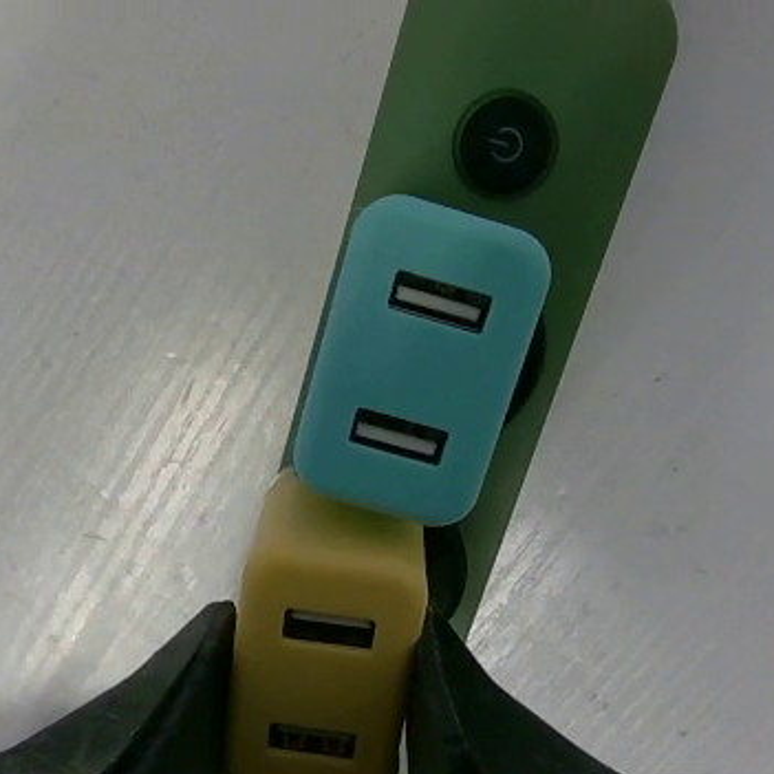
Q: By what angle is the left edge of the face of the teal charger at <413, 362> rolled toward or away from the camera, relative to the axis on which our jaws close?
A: 3° away
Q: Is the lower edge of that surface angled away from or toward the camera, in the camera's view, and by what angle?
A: 8° away
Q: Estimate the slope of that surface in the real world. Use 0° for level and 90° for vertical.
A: 3°
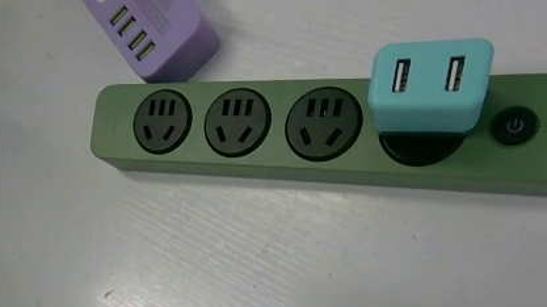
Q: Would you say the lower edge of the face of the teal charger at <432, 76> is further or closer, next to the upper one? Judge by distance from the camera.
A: closer
